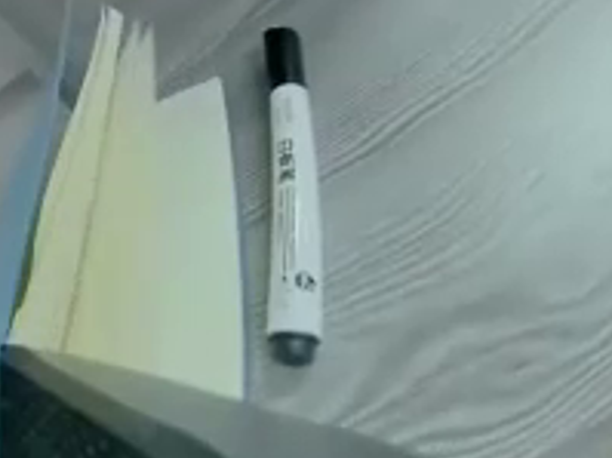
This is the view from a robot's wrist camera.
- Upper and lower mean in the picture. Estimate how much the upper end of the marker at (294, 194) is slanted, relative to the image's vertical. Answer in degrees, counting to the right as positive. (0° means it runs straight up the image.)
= -2
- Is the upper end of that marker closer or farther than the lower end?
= Farther
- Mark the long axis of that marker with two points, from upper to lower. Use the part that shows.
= (279, 27) and (291, 366)
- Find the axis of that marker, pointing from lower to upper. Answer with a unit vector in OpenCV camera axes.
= [-0.03, -0.90, 0.43]
